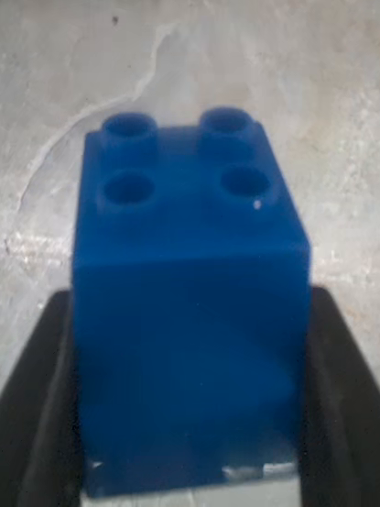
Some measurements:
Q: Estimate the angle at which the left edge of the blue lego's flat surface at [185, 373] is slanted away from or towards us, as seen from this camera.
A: 1 deg away
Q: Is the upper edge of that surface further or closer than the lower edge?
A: closer
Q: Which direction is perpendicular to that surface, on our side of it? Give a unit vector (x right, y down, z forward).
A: (0.00, 0.51, -0.86)
